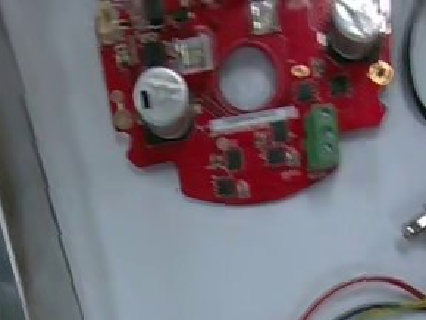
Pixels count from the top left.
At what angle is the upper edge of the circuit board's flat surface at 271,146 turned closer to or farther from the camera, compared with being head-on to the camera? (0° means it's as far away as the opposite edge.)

Farther by 9 degrees.

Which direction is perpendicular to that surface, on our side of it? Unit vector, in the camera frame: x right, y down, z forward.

(-0.06, -0.13, -0.99)

